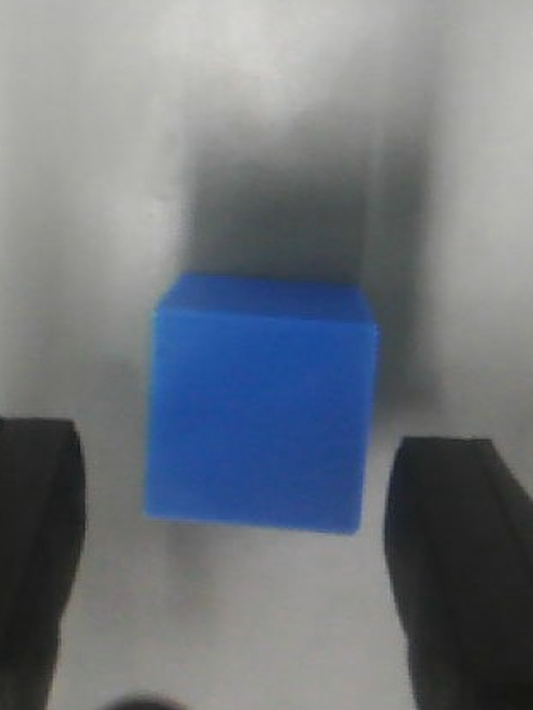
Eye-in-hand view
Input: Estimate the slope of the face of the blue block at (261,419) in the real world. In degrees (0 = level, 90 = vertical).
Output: 5°
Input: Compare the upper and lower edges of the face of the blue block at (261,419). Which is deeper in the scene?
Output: The lower edge
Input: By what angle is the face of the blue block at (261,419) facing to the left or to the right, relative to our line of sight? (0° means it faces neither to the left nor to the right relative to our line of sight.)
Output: 0°
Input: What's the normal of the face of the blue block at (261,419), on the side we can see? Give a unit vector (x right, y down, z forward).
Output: (0.00, 0.21, -0.98)
